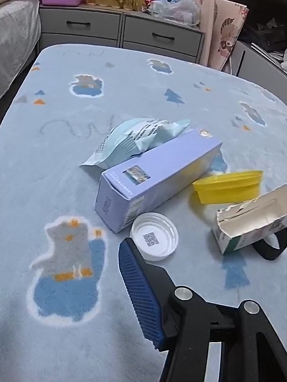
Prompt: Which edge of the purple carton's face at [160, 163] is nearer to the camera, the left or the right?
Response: Left

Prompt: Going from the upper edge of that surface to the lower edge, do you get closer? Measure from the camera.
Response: Yes

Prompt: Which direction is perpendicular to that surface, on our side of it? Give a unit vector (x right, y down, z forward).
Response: [0.28, -0.64, -0.71]

